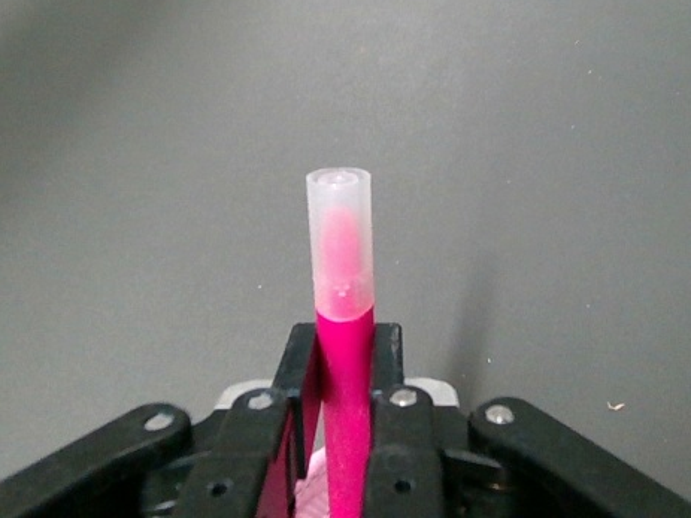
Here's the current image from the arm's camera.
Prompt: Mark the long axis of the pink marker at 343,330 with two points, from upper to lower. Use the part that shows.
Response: 337,168 and 351,517

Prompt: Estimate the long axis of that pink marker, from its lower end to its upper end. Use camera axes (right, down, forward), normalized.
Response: x=-0.04, y=-0.90, z=-0.43

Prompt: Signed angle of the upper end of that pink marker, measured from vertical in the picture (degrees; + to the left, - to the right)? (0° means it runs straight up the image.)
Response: 2

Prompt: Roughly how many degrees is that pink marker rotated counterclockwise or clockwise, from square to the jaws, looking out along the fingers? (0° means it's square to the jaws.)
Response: 0 degrees

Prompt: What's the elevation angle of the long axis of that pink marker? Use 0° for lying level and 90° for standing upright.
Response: 51 degrees

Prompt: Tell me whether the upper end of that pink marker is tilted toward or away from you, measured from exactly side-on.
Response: Toward

